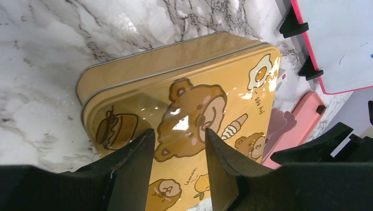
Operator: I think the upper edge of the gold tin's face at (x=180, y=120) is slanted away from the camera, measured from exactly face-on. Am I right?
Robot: No.
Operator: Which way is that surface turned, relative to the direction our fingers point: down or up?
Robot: Up.
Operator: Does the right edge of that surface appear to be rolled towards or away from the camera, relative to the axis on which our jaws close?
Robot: Away.
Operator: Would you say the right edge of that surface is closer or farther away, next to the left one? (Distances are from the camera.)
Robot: Farther away.
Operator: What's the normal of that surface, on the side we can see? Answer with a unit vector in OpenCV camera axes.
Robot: (0.47, 0.46, -0.75)
